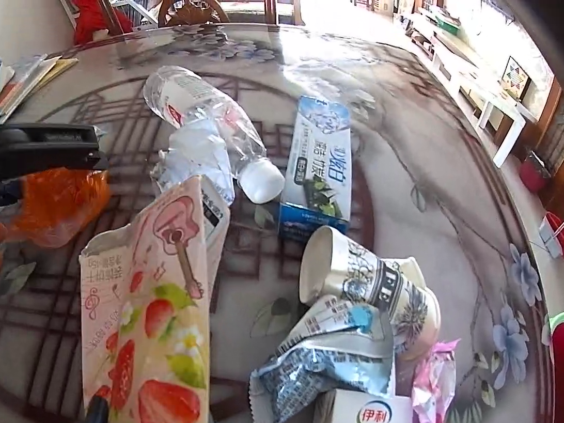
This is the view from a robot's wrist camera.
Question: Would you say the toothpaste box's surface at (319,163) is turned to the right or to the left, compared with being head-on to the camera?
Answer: to the right

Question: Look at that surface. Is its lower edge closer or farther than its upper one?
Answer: closer

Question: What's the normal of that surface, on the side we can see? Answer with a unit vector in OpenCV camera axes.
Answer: (0.08, -0.63, -0.77)

